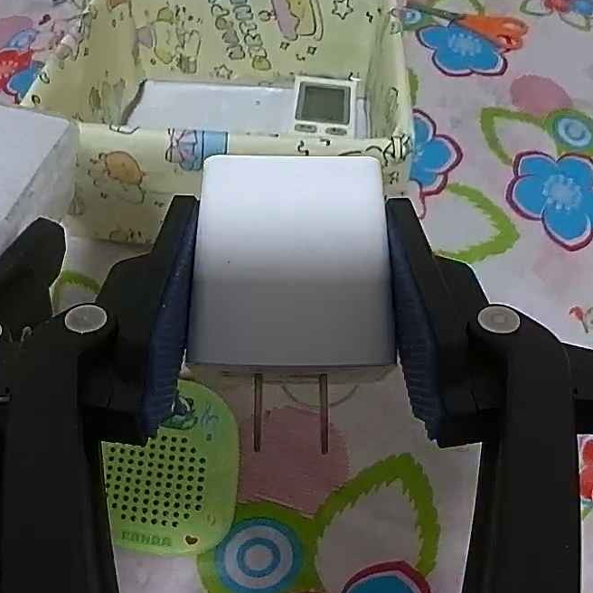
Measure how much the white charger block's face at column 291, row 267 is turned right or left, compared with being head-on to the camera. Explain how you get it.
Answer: Normal (right, down, forward): (0.00, -0.28, -0.96)
Result: left by 1 degree
